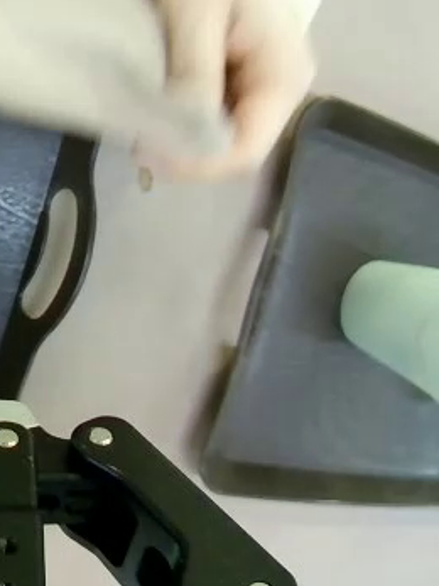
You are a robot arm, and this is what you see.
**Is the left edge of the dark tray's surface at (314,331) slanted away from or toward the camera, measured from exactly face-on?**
Toward

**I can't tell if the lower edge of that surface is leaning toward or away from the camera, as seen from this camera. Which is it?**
Away

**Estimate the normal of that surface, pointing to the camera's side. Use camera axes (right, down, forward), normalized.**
[0.39, 0.21, -0.90]

